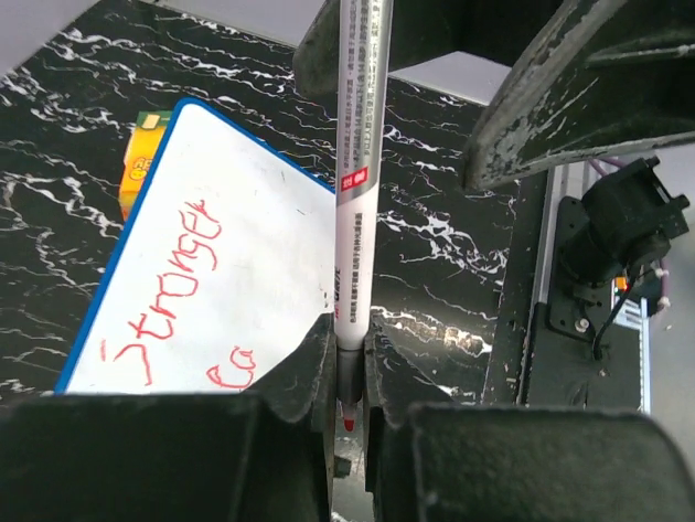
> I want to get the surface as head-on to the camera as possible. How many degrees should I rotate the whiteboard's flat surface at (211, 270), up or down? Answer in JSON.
{"turn": "down", "degrees": 20}
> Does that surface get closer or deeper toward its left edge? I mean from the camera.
closer
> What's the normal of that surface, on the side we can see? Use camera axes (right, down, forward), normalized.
x=0.70, y=-0.31, z=-0.65
